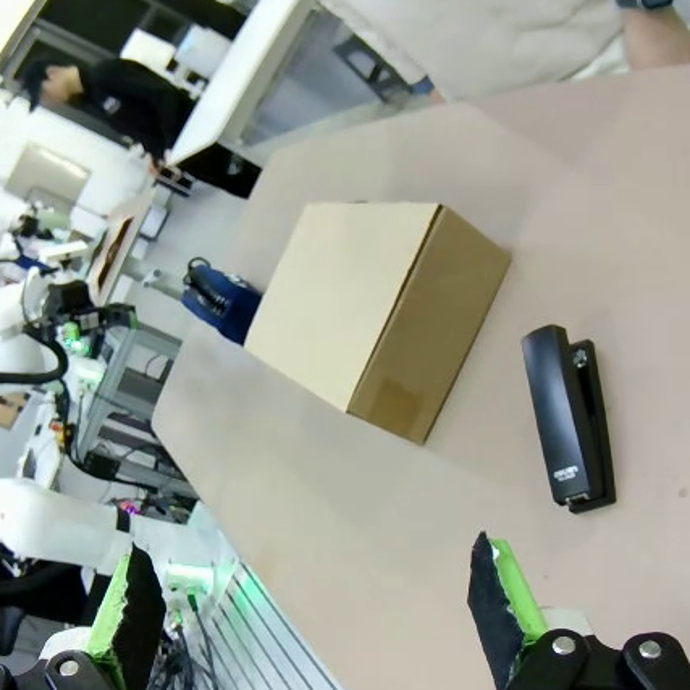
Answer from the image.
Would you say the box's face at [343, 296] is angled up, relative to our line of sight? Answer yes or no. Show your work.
Normal (right, down, forward): (-0.74, -0.42, -0.53)
Result: Yes.
